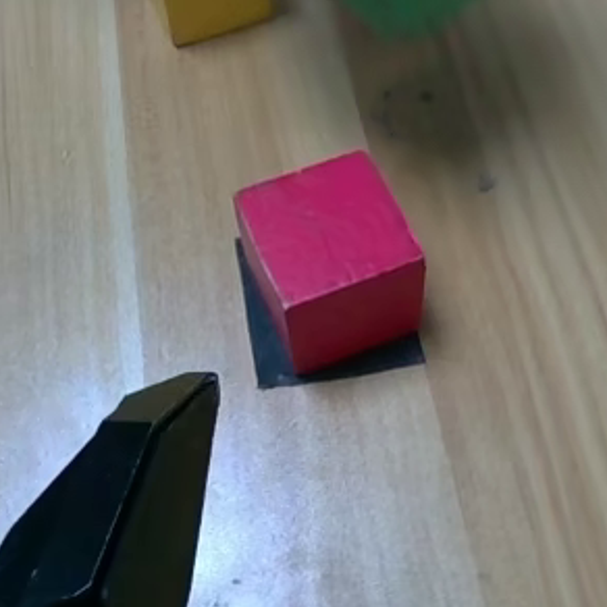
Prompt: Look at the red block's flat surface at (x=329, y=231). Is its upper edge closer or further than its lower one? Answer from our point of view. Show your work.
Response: Normal (right, down, forward): (-0.07, -0.54, -0.84)
Result: further

